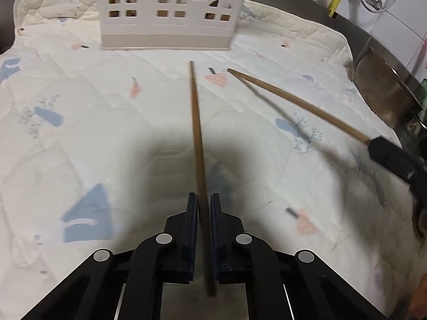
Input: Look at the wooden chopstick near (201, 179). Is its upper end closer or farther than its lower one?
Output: Farther.
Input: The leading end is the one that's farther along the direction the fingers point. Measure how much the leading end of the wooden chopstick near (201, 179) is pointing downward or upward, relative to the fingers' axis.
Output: Up by 40°.
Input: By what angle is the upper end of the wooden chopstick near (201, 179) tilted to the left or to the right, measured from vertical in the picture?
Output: Left by 5°.
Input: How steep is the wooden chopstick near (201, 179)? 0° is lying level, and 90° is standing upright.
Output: 0°.
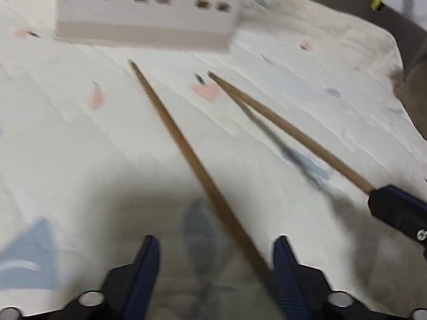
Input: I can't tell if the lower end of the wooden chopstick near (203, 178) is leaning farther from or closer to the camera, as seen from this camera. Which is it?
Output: Closer.
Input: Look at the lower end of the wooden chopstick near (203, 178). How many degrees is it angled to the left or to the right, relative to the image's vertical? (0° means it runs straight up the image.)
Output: Right by 32°.
